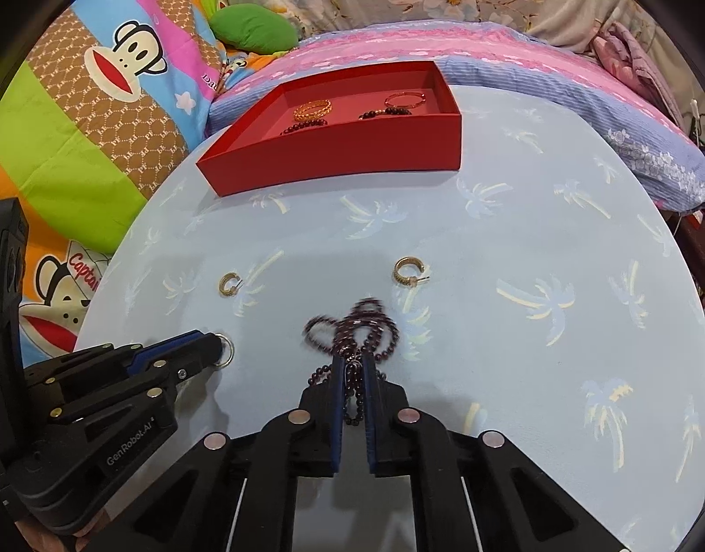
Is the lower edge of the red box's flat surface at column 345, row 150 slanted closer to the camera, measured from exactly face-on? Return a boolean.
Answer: false
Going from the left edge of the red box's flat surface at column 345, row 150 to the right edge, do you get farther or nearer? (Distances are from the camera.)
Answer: nearer
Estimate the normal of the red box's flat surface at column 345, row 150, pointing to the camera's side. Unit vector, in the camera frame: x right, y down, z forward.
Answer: x=-0.14, y=0.85, z=-0.52
